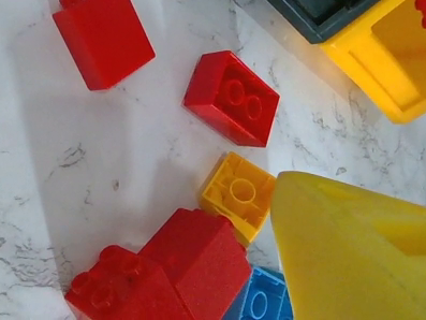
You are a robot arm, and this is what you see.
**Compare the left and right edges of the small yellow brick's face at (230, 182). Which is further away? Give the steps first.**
Normal (right, down, forward): x=0.10, y=-0.40, z=-0.91
Result: the right edge

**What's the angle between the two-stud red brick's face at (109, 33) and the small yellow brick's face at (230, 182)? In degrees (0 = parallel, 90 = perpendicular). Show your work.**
Normal (right, down, forward): x=0.72, y=0.08, z=-0.69
Other normal: x=0.10, y=-0.40, z=-0.91
Result: 48 degrees

